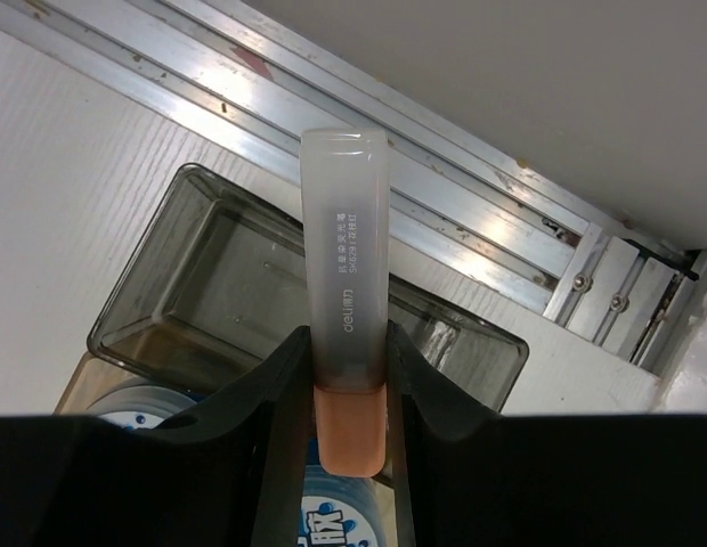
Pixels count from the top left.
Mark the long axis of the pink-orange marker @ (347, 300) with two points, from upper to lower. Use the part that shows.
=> (342, 129) and (353, 476)
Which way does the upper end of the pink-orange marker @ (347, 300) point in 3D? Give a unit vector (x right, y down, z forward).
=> [-0.02, -0.91, -0.42]
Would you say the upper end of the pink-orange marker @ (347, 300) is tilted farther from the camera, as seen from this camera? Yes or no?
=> no
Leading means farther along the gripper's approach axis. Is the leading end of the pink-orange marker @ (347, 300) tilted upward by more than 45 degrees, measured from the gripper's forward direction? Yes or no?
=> yes
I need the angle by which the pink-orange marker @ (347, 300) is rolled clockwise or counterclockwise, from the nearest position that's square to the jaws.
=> 0 degrees
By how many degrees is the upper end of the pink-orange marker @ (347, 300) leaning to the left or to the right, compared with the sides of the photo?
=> left by 2 degrees
